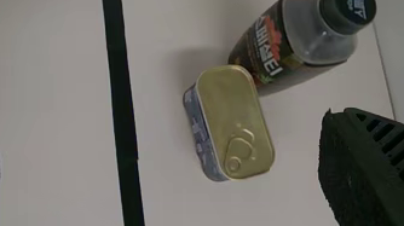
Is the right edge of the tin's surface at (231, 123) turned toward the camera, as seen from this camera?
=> No.
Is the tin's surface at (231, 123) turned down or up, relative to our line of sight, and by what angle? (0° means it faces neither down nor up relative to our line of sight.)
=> Up by 10 degrees.
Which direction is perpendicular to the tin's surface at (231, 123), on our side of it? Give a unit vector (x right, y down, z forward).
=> (0.28, -0.18, -0.94)
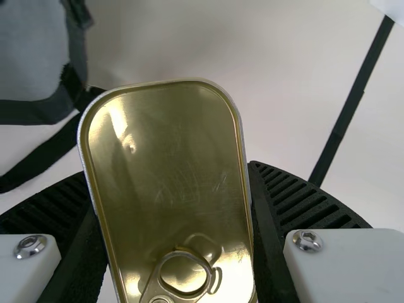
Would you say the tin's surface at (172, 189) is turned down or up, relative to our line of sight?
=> Down.
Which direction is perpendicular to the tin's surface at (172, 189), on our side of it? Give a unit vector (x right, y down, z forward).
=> (0.11, 0.08, -0.99)
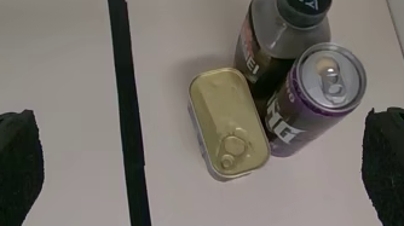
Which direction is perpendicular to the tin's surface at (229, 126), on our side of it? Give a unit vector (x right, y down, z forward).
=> (0.04, -0.26, -0.96)
